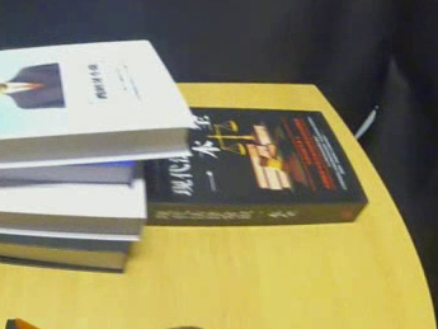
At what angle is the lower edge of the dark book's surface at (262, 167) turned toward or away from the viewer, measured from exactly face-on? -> toward by 49 deg
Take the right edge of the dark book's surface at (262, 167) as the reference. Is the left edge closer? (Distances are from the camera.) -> yes
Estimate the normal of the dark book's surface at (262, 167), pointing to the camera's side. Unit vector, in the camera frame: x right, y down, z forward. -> x=0.17, y=-0.74, z=-0.66
